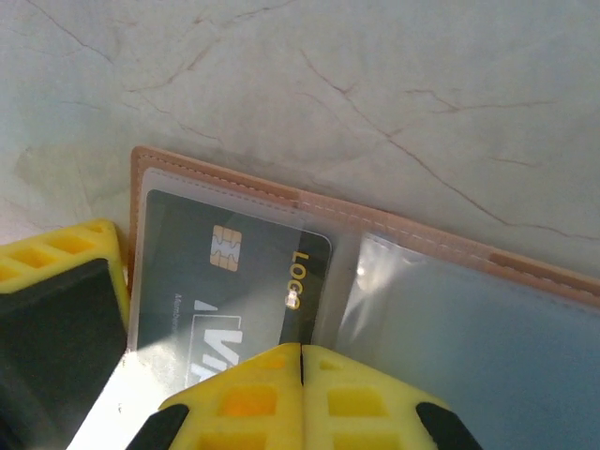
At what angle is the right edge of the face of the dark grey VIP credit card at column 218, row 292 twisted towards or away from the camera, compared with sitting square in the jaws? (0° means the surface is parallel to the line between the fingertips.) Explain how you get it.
Normal (right, down, forward): (-0.41, 0.14, -0.90)
Line between the fingertips: (1.00, -0.01, 0.00)
Result: Towards by 24°.

